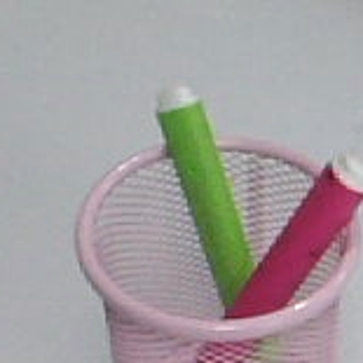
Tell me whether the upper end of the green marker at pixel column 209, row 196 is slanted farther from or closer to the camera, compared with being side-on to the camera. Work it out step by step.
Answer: Ends: upper column 171, row 86; lower column 245, row 300
Axis, lower to upper (right, down, forward): (-0.32, -0.93, -0.19)
Result: closer
